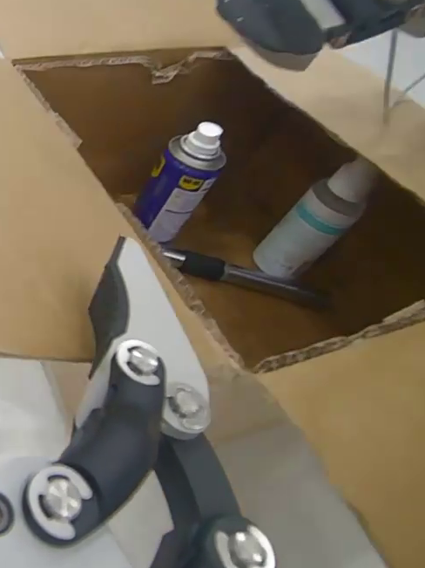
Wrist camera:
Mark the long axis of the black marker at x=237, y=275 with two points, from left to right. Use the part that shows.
x=158, y=254 and x=326, y=300

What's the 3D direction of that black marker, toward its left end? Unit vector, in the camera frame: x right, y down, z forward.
(-0.88, -0.25, -0.41)

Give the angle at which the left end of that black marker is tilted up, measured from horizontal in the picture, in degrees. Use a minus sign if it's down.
15

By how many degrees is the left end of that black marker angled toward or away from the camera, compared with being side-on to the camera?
27° toward the camera

